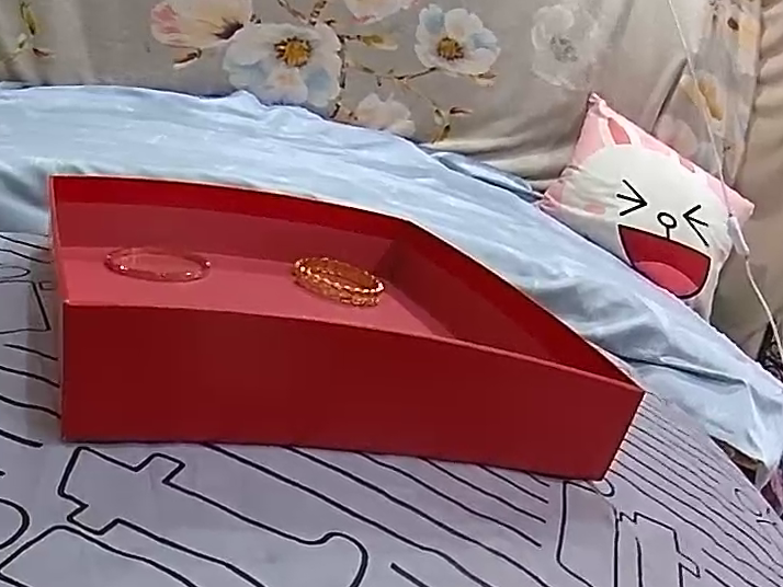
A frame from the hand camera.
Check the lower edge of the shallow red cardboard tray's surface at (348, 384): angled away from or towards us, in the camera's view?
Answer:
away
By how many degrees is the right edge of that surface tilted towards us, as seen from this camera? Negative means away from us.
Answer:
-24
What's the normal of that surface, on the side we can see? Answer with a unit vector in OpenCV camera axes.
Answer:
(0.41, 0.38, -0.83)
